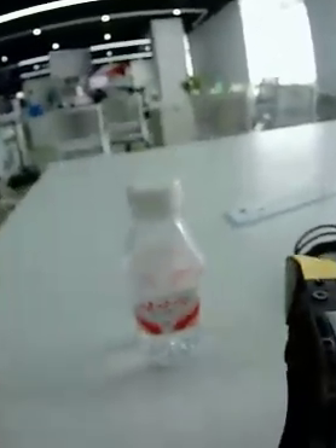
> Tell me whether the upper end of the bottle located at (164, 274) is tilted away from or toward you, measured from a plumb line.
away from me
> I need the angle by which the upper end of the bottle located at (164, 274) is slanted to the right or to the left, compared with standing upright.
to the left by 1°
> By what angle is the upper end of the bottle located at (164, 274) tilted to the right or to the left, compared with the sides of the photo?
to the left by 7°
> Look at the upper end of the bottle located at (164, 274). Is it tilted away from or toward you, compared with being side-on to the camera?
toward me
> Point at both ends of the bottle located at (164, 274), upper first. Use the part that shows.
(151, 183) and (174, 363)
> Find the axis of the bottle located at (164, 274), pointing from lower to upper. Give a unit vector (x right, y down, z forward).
x=-0.12, y=-0.93, z=-0.35
